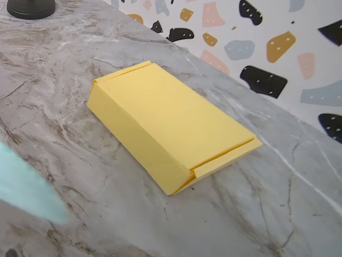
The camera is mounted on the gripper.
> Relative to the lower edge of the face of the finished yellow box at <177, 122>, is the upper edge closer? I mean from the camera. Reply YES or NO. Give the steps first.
Normal (right, down, forward): (0.41, -0.65, -0.64)
Result: NO
